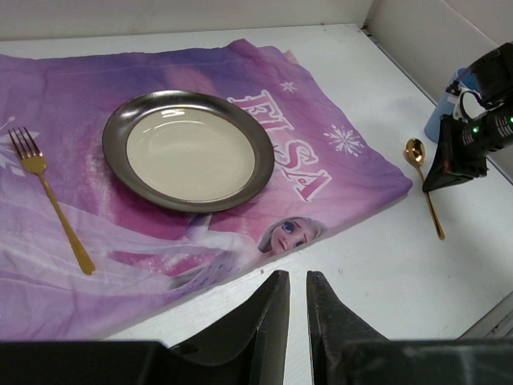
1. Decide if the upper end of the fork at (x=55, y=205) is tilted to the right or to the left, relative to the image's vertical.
left
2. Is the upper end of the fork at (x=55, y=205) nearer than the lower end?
no
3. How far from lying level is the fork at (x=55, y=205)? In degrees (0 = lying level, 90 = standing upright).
0°
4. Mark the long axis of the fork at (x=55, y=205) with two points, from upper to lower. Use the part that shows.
(x=15, y=128) and (x=91, y=274)
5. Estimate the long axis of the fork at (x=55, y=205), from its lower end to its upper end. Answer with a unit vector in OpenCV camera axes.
[-0.53, -0.73, 0.44]
